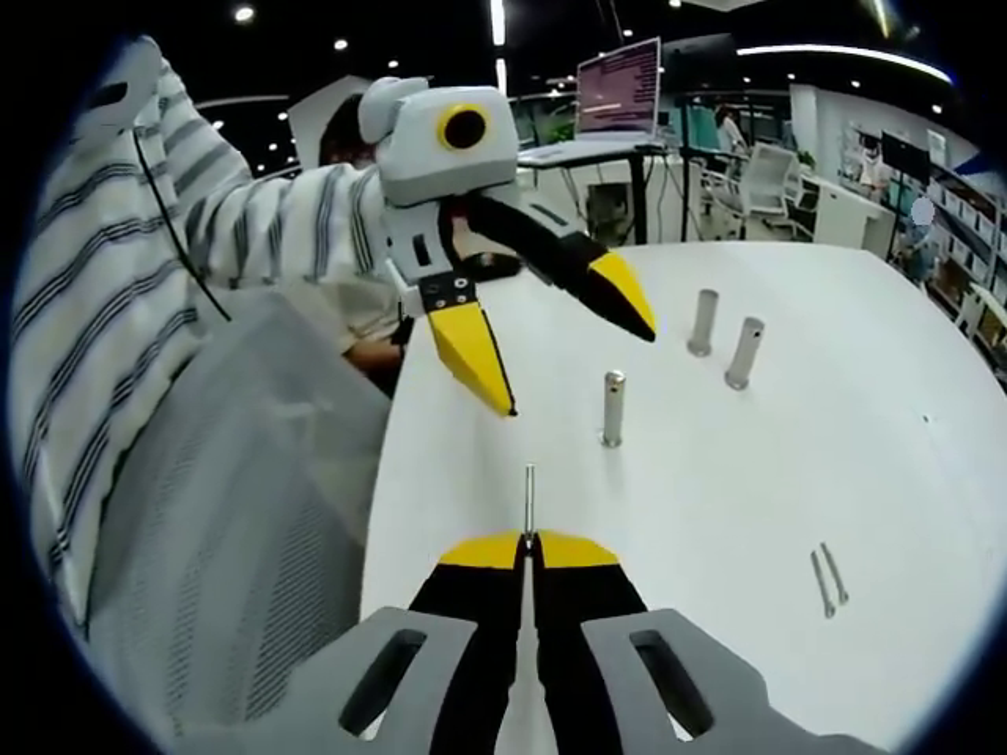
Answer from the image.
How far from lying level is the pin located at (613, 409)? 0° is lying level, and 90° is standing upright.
90°
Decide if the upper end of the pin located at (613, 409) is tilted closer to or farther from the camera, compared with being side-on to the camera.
Closer to the camera
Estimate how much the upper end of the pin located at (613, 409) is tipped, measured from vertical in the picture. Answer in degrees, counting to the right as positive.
4
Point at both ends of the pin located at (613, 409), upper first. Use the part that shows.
(615, 371) and (610, 447)
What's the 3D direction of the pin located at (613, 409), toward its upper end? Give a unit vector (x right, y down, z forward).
(-0.19, -0.74, -0.64)
